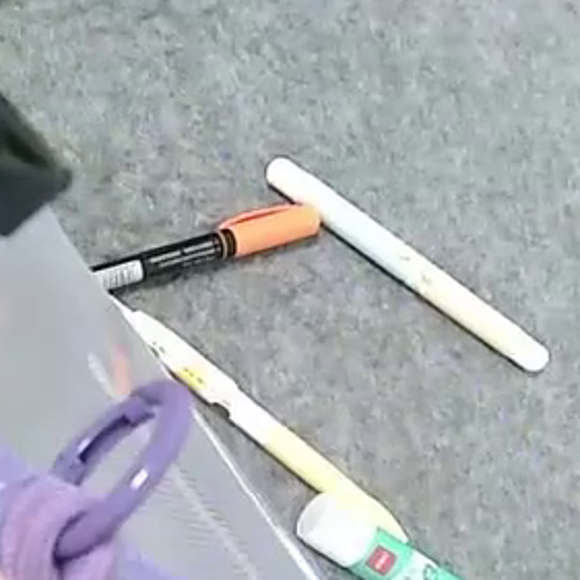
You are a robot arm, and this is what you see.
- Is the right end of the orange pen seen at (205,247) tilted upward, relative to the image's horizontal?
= yes
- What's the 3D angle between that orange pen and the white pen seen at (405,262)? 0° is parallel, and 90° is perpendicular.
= 54 degrees
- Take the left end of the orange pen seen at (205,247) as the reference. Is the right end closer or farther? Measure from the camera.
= farther
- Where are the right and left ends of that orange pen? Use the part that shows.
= (319,211) and (96,281)
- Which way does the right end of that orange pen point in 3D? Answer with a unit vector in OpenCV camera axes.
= x=0.79, y=-0.26, z=0.56
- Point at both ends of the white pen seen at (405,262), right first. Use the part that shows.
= (544,366) and (270,162)
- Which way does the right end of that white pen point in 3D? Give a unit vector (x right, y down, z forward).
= x=0.79, y=0.57, z=0.21
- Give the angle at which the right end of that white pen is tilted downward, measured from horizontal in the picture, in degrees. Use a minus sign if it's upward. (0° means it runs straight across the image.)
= 37
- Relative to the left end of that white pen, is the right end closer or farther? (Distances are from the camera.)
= farther
